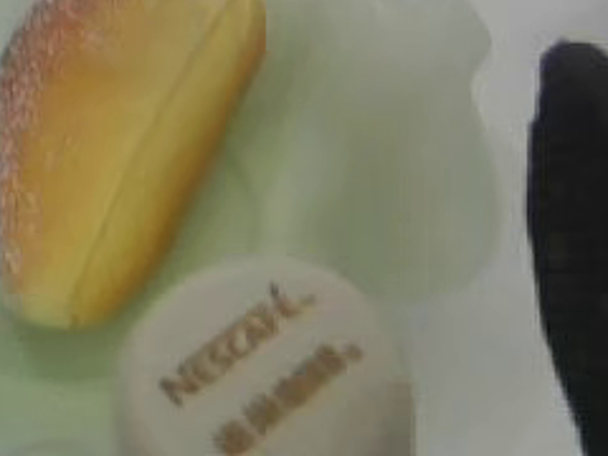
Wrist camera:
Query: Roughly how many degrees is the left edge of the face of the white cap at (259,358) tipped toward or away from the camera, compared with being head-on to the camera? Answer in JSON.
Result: {"direction": "toward", "degrees": 2}
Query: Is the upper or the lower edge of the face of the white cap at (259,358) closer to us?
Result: the lower edge
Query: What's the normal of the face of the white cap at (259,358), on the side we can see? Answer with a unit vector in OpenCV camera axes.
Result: x=0.05, y=-0.59, z=-0.81
